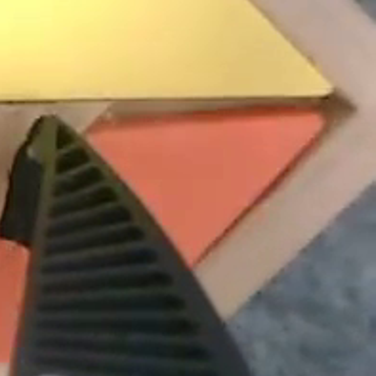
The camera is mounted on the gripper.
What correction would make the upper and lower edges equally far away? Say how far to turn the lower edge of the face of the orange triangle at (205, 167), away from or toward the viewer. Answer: Turn it toward the viewer by 20°.
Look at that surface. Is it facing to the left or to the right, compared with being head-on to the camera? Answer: Right.
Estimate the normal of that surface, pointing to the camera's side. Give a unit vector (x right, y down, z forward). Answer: [0.37, 0.34, -0.87]
